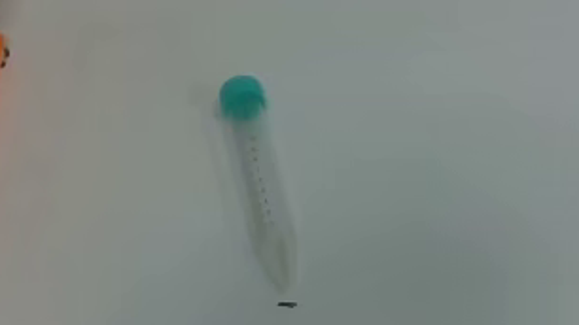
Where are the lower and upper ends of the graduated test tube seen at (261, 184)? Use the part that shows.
(284, 291) and (238, 76)
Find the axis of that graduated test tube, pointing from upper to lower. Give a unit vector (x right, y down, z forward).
(0.17, 0.72, -0.67)
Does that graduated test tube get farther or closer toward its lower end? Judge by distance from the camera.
Closer.
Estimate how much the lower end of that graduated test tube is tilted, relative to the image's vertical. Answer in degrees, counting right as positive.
12
